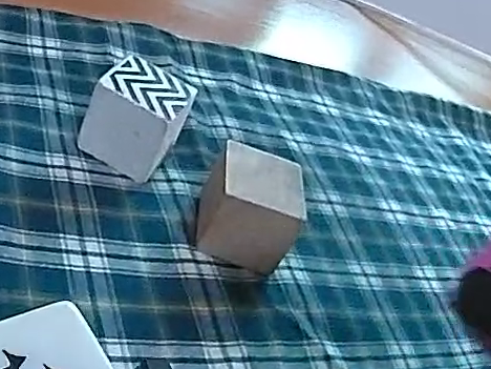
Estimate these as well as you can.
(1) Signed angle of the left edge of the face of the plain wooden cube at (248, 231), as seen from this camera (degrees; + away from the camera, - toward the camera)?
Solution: 1
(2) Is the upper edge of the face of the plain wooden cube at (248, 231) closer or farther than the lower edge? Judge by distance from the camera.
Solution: Closer
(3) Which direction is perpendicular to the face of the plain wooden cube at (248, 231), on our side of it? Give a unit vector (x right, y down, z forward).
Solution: (0.00, 0.60, -0.80)
